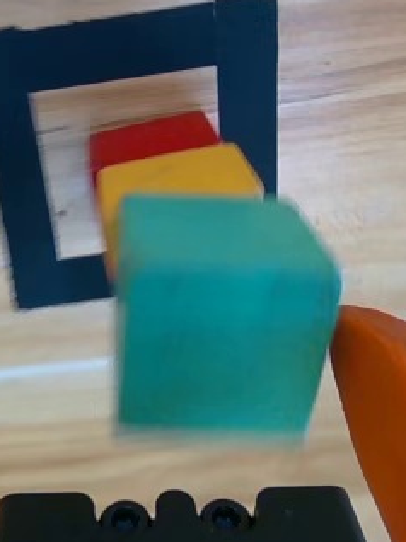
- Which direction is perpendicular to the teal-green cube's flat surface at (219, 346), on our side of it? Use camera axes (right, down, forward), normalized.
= [0.14, 0.43, -0.89]
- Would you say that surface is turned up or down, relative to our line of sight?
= down
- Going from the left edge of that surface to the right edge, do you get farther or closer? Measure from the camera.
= farther
